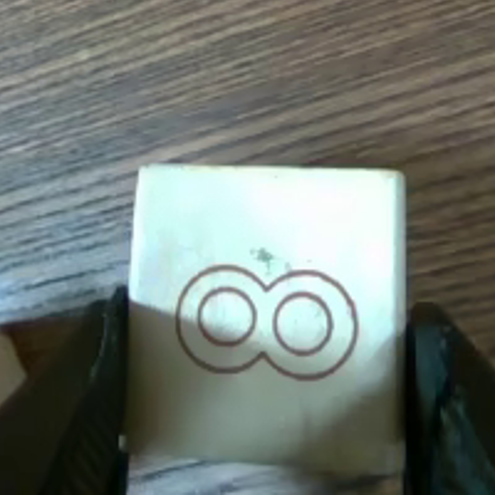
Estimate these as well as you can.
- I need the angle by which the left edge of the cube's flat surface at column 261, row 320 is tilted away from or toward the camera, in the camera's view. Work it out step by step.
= Normal (right, down, forward): [-0.10, 0.02, -0.99]
Result: away by 5°
